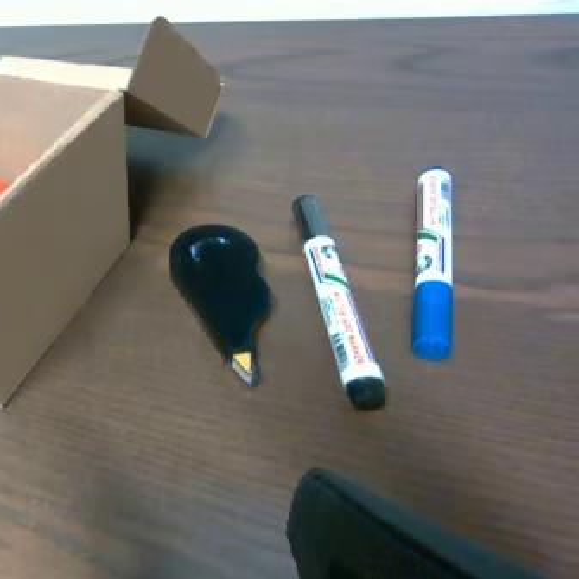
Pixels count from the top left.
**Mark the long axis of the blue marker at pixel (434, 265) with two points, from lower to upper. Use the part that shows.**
(433, 360) and (435, 168)

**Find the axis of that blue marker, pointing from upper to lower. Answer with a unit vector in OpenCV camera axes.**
(-0.13, 0.70, -0.70)

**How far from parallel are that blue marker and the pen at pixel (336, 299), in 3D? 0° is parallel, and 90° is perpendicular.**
17 degrees.

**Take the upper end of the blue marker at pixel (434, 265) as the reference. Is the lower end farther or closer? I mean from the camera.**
Closer.

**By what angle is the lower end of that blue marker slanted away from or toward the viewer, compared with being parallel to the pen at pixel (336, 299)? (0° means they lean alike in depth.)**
Toward the viewer by 4 degrees.

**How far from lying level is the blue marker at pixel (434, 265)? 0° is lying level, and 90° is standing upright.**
2 degrees.

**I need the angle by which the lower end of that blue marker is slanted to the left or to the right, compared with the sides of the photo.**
To the left by 1 degree.

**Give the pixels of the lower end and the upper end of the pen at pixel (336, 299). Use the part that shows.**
(370, 408) and (303, 195)

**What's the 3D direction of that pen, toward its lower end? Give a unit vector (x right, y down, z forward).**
(0.16, 0.70, -0.70)

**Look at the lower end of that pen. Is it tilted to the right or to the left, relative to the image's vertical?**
To the right.

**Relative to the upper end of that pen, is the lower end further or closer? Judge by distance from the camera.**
Closer.

